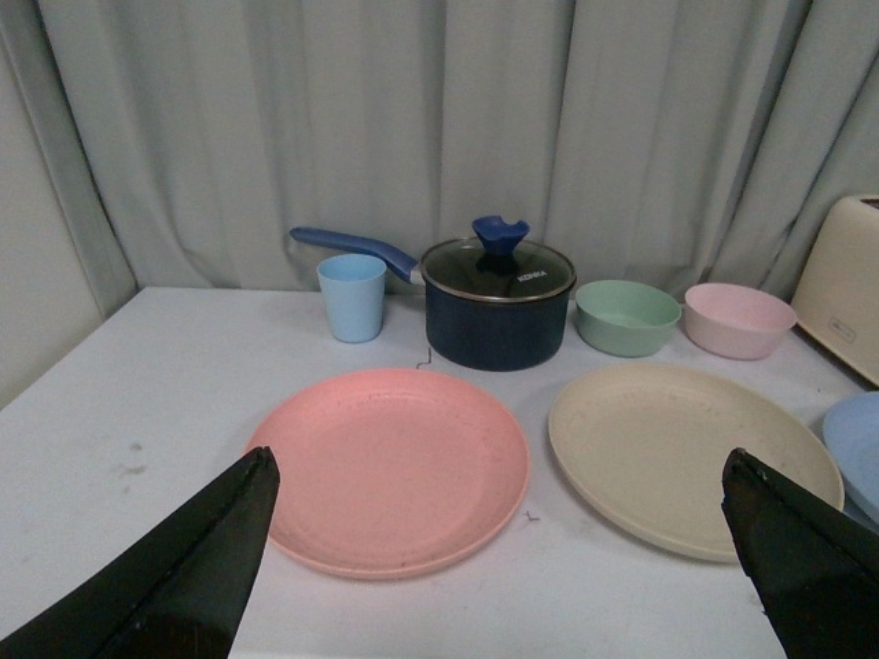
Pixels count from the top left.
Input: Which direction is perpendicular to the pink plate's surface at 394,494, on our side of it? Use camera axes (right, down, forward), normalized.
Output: x=0.01, y=-0.87, z=-0.50
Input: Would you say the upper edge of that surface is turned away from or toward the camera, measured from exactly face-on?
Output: Away from the camera.
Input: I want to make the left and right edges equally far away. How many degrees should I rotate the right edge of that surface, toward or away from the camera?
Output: Turn it 3° away from the camera.
